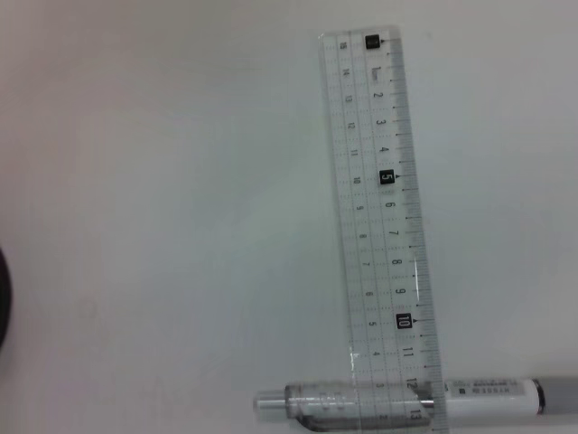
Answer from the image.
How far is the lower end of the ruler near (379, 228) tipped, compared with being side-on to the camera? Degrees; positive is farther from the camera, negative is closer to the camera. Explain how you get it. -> Ends: lower (402, 433); upper (358, 29)
Axis, upper to lower (right, down, forward): (0.09, 0.99, -0.10)
Result: -4
